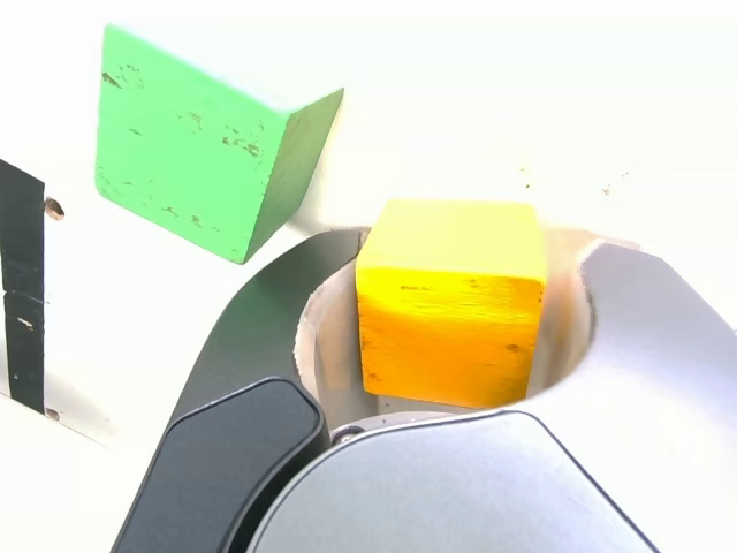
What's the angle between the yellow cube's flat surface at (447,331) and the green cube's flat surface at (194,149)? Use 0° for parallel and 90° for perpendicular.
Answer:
2°
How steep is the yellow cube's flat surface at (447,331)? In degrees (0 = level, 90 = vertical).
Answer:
3°
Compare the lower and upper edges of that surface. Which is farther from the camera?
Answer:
lower
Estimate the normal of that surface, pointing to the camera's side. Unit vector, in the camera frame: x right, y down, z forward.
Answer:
[-0.21, 0.46, -0.86]
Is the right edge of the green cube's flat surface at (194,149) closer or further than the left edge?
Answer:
closer
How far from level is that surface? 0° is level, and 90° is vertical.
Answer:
1°
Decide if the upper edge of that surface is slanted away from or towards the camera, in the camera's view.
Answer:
towards
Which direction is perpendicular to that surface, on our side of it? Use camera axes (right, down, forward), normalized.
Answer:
[-0.21, 0.49, -0.85]
